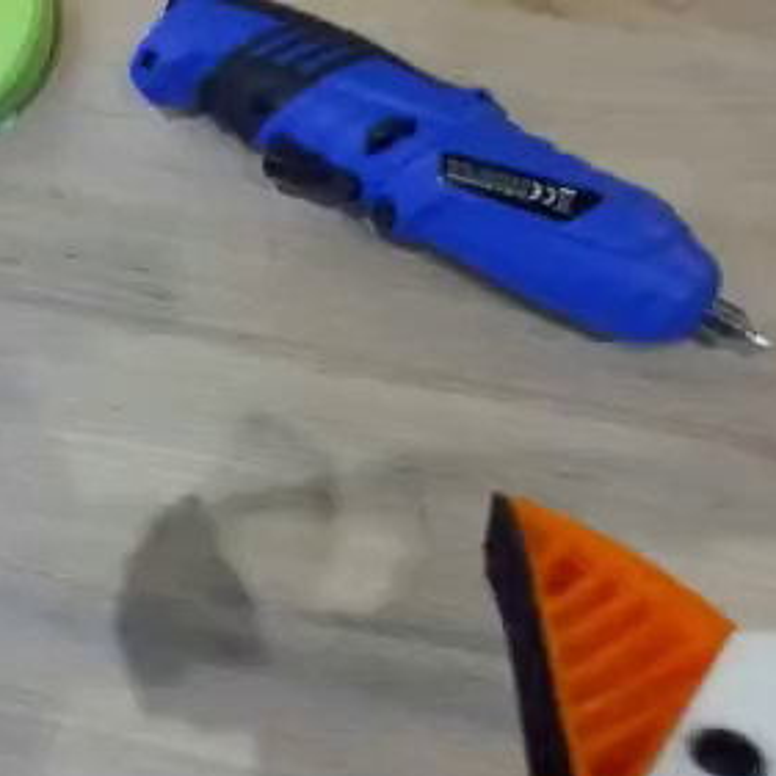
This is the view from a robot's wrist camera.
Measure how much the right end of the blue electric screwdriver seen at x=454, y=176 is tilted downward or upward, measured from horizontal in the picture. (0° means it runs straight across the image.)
28 degrees down.
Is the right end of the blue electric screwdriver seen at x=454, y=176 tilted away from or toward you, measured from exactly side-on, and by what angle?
5 degrees toward.
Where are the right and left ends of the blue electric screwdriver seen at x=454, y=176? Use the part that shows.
x=765, y=344 and x=152, y=14
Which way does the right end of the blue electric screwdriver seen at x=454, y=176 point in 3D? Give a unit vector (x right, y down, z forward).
x=0.86, y=0.50, z=-0.04
